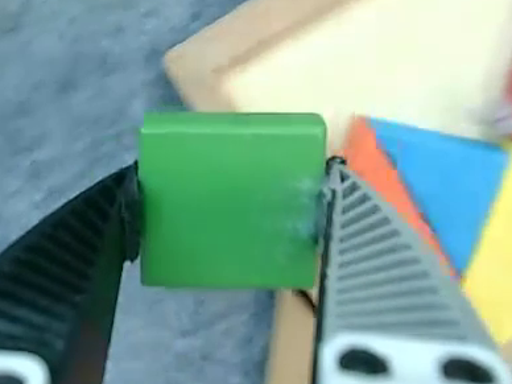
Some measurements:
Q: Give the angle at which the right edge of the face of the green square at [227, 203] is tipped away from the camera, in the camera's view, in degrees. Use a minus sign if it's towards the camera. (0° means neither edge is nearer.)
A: 7
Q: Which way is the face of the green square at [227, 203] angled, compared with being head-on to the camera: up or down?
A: down
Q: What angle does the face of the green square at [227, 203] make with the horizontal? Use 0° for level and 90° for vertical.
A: 9 degrees
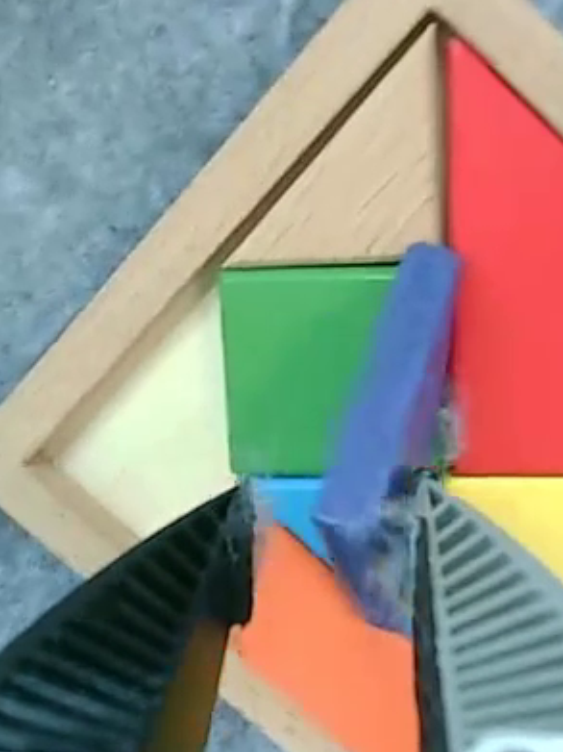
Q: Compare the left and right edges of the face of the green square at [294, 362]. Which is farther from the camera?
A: the left edge
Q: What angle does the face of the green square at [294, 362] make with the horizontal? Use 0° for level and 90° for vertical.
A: 2 degrees
